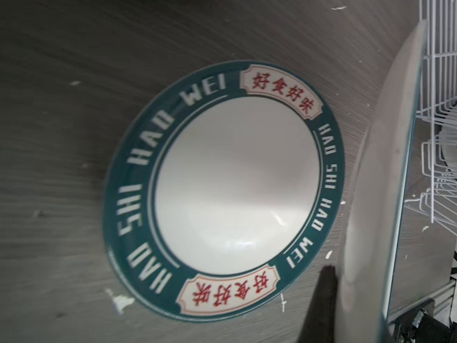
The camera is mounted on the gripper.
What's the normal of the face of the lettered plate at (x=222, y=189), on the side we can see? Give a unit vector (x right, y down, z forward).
[0.35, 0.18, -0.92]
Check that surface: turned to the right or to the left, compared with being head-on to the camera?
right
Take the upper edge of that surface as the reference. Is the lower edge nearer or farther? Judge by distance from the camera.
farther
